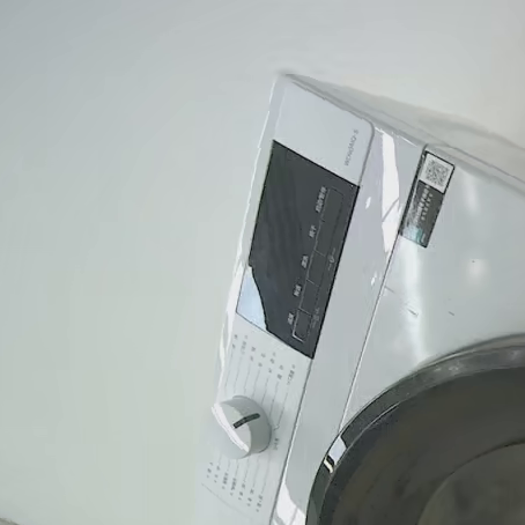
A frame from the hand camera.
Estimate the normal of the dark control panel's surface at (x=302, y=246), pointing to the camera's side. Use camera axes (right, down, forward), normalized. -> [-0.70, 0.13, -0.70]
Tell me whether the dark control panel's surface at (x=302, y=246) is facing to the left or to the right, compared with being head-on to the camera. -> Left.
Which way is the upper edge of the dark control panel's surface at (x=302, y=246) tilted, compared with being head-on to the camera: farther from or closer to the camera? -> Closer.
